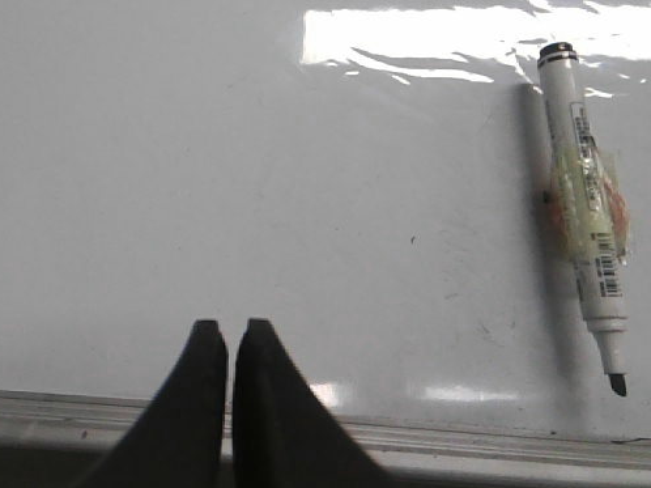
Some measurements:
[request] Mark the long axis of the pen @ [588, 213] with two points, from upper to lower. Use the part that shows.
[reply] [557, 42] and [620, 395]
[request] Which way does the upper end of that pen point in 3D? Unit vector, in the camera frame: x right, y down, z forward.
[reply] x=-0.05, y=-0.98, z=0.20
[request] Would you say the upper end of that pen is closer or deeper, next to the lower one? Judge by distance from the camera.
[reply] Deeper.
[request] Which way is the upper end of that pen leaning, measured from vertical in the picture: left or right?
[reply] Left.
